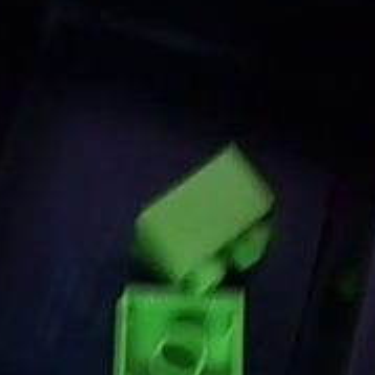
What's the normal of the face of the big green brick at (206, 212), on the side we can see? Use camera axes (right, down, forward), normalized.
[0.10, -0.26, -0.96]

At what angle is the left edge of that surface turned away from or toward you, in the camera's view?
toward by 7 deg

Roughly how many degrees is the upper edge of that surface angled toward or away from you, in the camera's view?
away by 14 deg

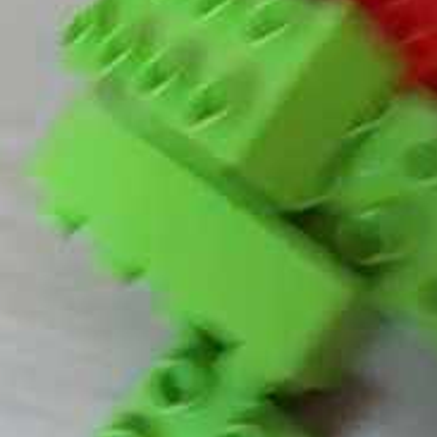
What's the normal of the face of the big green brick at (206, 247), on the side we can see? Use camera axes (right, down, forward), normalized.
[-0.40, -0.17, -0.90]

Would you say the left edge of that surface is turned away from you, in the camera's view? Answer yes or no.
yes

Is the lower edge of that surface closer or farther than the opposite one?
closer

